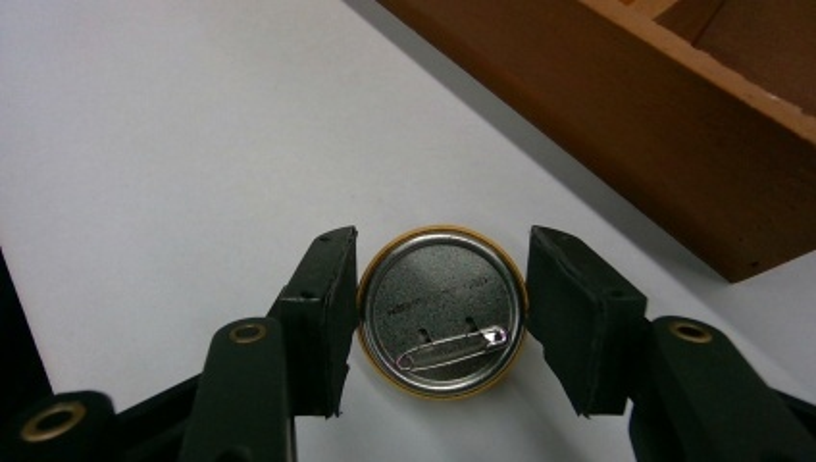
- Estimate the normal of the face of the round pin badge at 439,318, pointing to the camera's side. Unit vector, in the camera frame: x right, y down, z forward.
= x=-0.03, y=-0.17, z=-0.98
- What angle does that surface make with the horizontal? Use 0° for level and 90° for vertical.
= 16 deg
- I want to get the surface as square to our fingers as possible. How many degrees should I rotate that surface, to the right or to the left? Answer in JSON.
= {"turn": "right", "degrees": 3}
